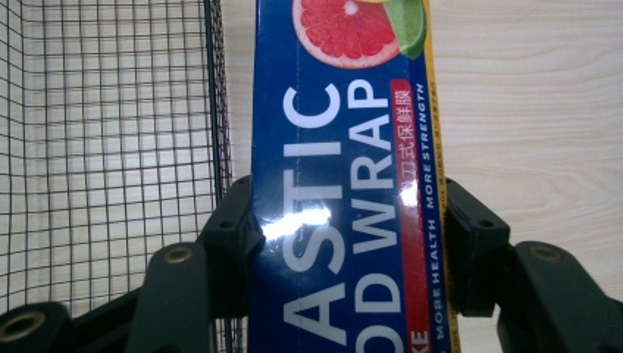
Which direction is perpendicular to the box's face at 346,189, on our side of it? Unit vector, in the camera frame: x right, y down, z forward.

x=-0.04, y=-0.20, z=-0.98

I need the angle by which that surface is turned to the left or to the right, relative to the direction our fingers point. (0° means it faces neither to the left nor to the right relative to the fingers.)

to the left by 3 degrees

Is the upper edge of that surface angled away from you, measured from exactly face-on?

yes

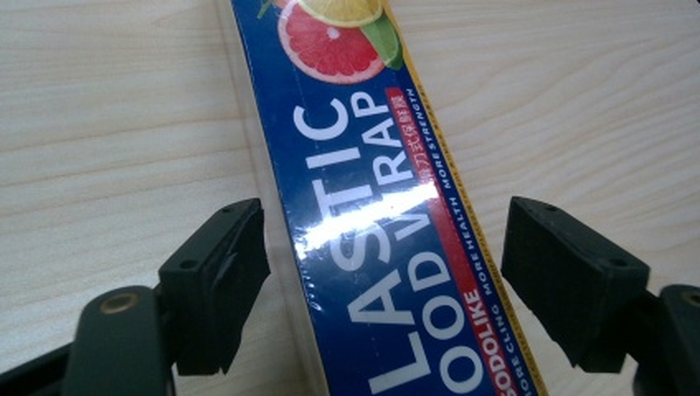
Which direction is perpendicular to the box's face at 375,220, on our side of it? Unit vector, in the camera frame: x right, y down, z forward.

x=0.18, y=-0.33, z=-0.92

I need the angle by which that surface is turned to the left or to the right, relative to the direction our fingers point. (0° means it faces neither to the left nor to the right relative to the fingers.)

to the right by 13 degrees

